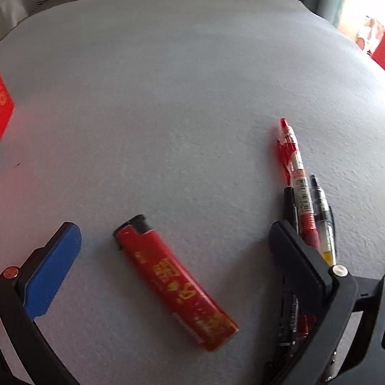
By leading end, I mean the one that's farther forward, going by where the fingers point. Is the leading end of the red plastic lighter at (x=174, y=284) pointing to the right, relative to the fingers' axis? no
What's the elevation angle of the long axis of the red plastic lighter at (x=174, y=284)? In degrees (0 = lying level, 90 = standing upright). 0 degrees
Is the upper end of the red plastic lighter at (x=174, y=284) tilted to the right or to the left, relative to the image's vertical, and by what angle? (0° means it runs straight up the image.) 39 degrees left
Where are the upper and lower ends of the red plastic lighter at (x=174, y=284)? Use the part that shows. (x=127, y=221) and (x=225, y=342)
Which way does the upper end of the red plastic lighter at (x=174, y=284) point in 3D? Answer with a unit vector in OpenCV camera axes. x=-0.64, y=-0.70, z=0.32
